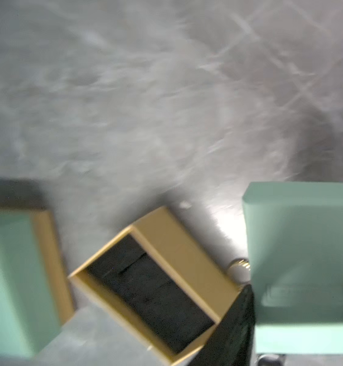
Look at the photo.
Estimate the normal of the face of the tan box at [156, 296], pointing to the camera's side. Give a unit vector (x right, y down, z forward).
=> (-0.47, 0.21, -0.86)
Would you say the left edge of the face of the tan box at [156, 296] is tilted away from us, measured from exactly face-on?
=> Yes.
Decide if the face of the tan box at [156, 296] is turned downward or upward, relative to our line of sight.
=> Down.
